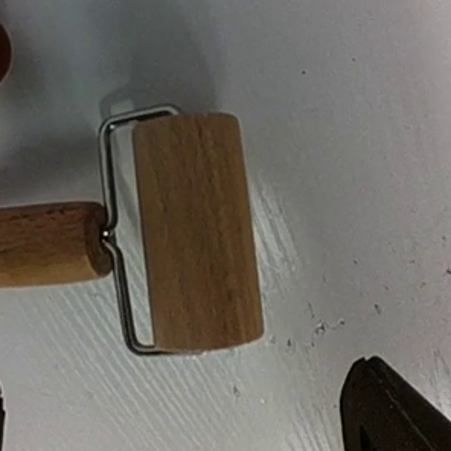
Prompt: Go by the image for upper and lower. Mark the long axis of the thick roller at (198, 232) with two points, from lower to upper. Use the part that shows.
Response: (209, 349) and (186, 114)

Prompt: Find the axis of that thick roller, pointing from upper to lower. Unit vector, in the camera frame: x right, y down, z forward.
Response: [0.09, 0.98, 0.15]

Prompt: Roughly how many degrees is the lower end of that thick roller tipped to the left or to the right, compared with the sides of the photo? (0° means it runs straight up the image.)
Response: 6 deg right

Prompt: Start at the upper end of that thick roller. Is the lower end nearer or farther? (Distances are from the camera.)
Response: farther

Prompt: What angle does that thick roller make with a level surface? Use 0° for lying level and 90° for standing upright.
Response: 16 deg

